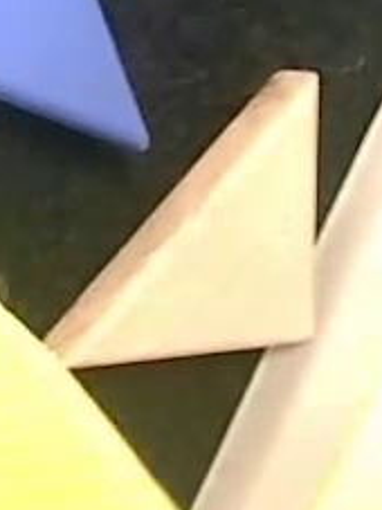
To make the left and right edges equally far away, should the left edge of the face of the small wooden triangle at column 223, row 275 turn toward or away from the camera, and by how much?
turn it 35 degrees away from the camera

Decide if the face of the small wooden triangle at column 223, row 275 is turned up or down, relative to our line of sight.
down

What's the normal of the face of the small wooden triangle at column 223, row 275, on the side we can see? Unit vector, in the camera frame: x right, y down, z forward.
[0.54, 0.24, -0.80]

